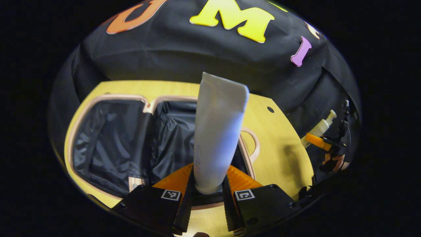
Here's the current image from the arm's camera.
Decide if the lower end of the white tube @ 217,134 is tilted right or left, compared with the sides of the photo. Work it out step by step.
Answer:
Ends: lower 205,194; upper 226,74
Result: Left
